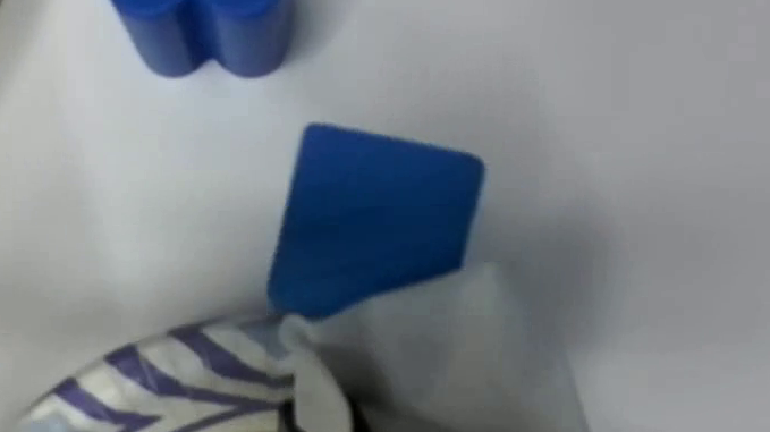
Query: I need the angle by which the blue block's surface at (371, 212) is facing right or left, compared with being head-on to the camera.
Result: 8° right.
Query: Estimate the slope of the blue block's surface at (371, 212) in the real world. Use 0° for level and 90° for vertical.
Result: 23°.
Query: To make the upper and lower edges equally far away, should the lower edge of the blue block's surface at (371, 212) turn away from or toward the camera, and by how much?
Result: Turn it 16° toward the camera.
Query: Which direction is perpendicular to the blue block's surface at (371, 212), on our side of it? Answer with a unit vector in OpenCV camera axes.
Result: [0.15, 0.28, -0.95]
